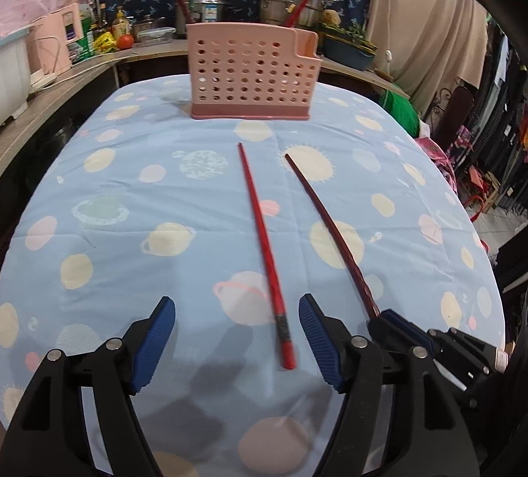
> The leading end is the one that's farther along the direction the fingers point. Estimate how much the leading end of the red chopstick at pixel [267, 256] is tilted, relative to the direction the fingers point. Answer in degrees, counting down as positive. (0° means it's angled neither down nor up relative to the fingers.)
-41
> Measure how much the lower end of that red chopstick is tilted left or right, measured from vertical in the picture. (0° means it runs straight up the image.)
right by 13 degrees
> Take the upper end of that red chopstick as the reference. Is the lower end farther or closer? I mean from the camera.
closer
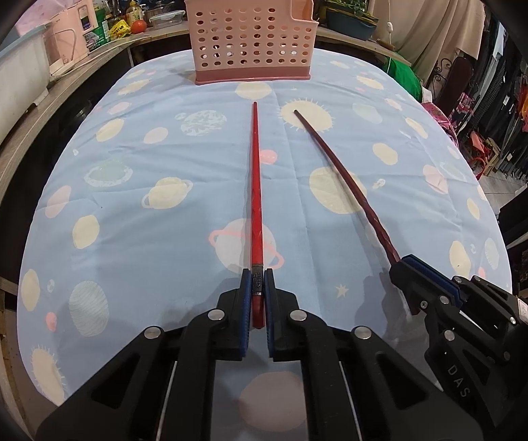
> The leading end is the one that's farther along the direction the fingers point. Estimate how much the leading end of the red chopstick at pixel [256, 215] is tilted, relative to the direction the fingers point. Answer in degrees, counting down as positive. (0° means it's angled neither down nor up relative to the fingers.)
-45
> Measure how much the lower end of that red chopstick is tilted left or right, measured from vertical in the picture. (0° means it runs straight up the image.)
right by 1 degree
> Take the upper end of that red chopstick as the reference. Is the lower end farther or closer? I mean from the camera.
closer
